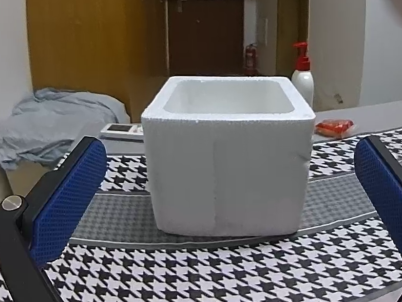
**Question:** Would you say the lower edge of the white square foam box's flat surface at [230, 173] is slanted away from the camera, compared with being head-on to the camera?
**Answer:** Yes

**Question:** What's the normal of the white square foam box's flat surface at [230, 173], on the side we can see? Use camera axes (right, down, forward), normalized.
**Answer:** x=-0.07, y=0.48, z=-0.88

